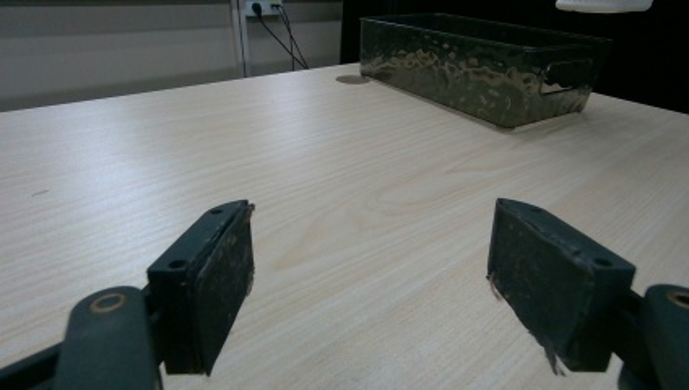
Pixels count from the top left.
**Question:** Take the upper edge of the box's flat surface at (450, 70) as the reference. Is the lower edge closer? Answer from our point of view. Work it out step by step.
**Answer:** Normal (right, down, forward): x=-0.81, y=0.36, z=-0.47
Result: no

